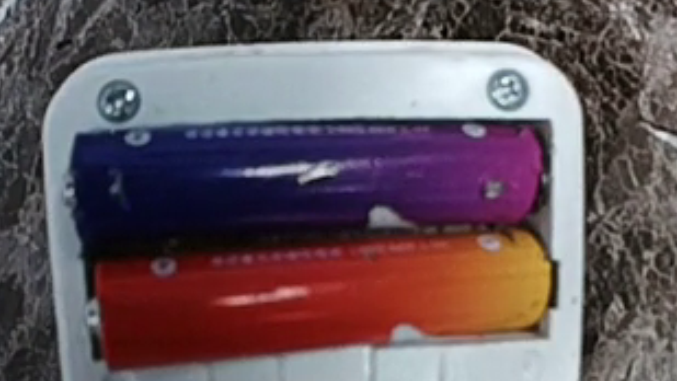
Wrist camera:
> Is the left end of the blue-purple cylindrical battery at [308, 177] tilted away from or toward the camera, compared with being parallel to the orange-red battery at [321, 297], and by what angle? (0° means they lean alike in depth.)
Away by 1 degree.
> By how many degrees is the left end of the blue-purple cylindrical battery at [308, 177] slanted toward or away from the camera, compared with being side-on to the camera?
Toward by 5 degrees.
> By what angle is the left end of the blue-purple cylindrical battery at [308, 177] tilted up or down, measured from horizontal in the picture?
Down by 2 degrees.
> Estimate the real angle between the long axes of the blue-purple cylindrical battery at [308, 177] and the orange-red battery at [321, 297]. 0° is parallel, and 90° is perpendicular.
3 degrees.
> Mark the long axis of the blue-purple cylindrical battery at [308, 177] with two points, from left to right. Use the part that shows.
[72, 189] and [544, 175]
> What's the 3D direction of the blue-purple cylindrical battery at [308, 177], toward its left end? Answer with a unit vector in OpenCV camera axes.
(-0.99, 0.03, -0.12)
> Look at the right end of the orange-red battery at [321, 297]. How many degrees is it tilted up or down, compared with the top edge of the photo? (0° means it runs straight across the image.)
Up by 6 degrees.
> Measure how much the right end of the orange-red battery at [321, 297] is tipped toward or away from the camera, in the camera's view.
Away by 7 degrees.
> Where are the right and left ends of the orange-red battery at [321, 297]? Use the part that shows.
[551, 275] and [90, 321]
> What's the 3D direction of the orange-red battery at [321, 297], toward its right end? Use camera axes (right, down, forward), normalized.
(0.99, -0.08, 0.14)
